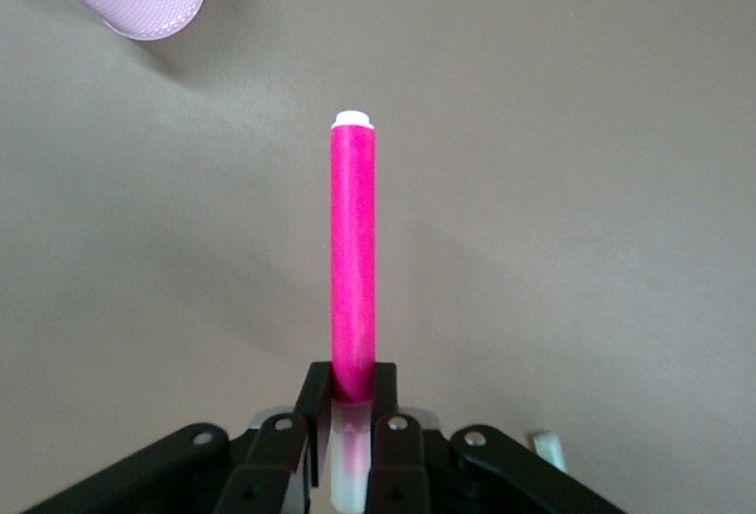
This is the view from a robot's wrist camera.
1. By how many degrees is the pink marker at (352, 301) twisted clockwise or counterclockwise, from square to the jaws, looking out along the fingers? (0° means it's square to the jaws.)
2° CW
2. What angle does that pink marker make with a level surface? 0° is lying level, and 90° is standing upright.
2°
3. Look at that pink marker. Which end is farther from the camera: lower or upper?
lower
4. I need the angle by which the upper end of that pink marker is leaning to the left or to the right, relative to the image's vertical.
0°
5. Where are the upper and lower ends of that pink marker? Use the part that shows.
(353, 111) and (351, 513)
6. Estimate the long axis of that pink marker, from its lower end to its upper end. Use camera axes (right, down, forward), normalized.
x=0.01, y=-1.00, z=-0.07
